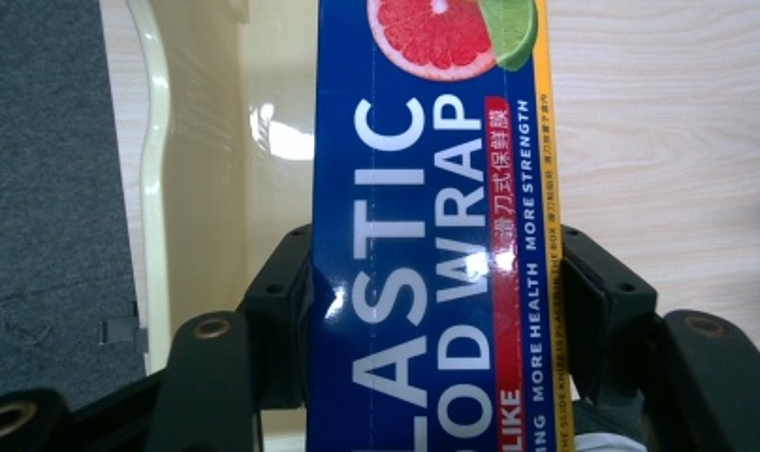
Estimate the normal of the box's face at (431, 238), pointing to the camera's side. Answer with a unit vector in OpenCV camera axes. (0.00, -0.15, -0.99)
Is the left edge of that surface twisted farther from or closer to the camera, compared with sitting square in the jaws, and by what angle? 2 degrees closer.
